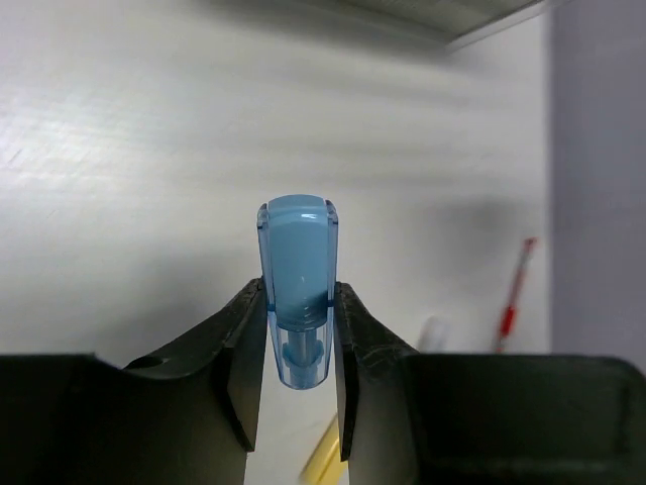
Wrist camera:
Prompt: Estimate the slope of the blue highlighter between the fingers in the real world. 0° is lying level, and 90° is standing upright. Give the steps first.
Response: Ends: lower (304, 389); upper (296, 195)
Axis, upper to lower (right, down, forward): [0.01, 0.87, 0.50]
Up: [0.58, 0.02, -0.82]
Result: 22°

